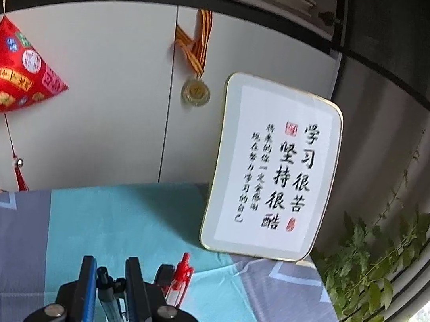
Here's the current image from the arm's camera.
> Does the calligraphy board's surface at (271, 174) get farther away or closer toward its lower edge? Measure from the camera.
farther away
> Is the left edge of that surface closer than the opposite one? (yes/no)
yes
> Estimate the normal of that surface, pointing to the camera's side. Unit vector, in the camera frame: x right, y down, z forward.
(0.19, 0.13, -0.97)
